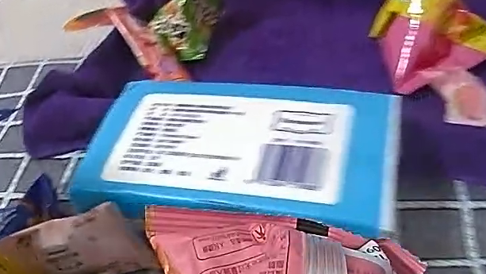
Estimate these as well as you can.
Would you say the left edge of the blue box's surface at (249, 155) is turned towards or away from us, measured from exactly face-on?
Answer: away
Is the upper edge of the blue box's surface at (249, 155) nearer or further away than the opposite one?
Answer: further away
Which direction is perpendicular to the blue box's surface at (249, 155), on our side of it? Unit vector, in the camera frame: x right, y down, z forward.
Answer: (-0.14, -0.71, -0.69)
